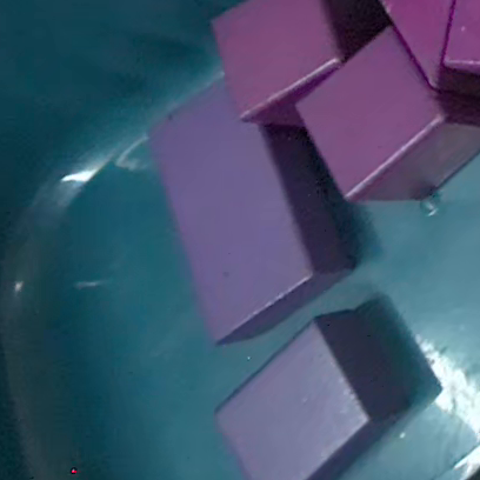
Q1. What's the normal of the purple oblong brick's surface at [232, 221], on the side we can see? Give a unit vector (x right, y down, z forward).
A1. [-0.69, -0.02, -0.72]

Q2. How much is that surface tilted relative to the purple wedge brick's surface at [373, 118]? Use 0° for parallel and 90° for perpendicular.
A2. 2 deg

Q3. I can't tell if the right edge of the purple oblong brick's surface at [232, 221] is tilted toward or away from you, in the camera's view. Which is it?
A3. toward me

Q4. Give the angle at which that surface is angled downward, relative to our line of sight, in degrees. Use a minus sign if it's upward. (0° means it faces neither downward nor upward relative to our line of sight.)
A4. -3

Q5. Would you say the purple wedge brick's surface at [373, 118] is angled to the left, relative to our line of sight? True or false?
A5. true

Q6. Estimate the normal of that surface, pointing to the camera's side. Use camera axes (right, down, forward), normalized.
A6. [-0.67, -0.02, -0.74]

